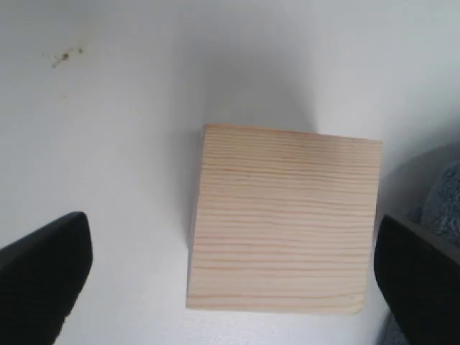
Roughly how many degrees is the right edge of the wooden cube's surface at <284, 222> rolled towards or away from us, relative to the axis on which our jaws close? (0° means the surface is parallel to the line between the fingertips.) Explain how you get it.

Normal (right, down, forward): [0.08, 0.04, -1.00]
Line between the fingertips: [1.00, 0.02, 0.02]
Result: 3 degrees away

